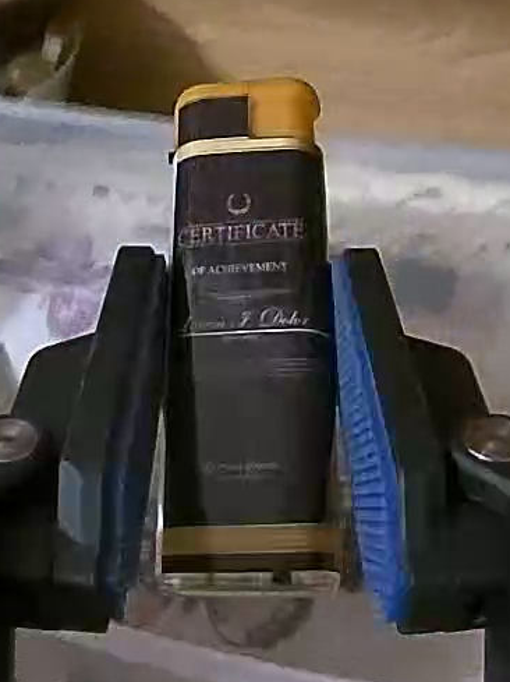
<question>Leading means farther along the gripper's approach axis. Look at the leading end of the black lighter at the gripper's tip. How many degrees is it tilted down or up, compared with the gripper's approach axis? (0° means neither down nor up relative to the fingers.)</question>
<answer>37 deg up</answer>
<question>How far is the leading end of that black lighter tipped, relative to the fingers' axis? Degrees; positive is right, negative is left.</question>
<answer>-1</answer>
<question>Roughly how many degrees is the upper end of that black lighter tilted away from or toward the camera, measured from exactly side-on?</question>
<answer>23 deg away from the camera</answer>
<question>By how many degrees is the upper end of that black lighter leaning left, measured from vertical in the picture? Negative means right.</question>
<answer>1</answer>
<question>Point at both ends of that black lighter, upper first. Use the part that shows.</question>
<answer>(x=244, y=78) and (x=256, y=591)</answer>
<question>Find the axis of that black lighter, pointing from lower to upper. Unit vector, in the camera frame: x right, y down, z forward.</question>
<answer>[-0.03, -0.94, 0.35]</answer>
